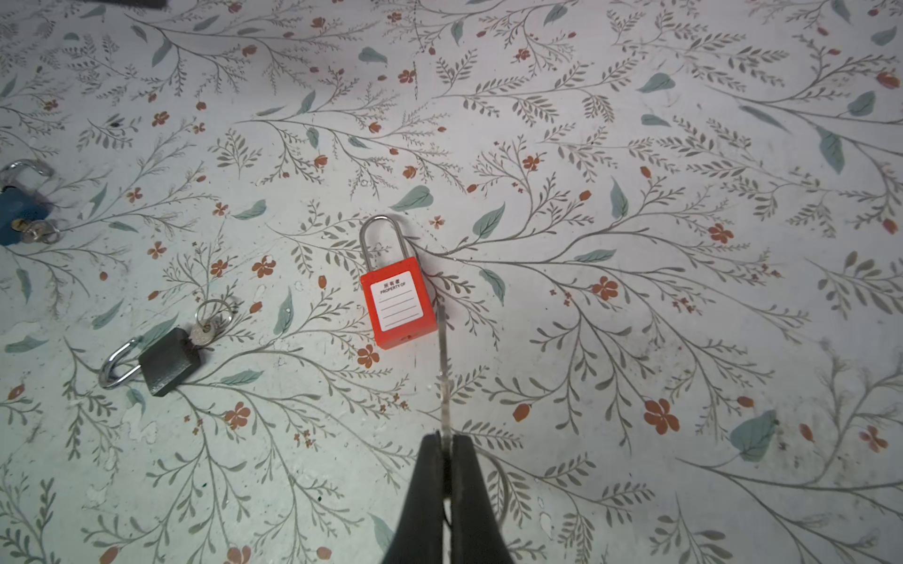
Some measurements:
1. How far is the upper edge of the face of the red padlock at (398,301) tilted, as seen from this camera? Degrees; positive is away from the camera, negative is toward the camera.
16
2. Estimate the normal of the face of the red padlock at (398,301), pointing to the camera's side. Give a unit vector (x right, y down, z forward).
(-0.06, -0.32, -0.95)
